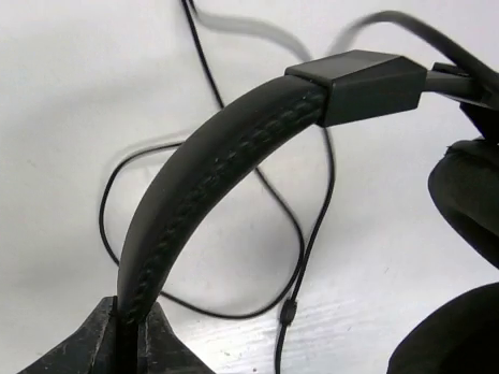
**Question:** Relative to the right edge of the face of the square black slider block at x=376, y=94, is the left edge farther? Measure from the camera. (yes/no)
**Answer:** no

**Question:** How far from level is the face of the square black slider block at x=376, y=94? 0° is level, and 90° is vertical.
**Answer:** 38 degrees

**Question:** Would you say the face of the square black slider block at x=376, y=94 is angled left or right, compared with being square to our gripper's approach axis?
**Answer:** right

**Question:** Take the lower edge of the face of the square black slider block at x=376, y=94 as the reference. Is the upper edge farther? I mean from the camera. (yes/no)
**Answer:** no

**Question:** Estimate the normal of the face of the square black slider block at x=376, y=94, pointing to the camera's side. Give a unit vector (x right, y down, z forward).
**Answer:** (0.45, 0.47, -0.76)

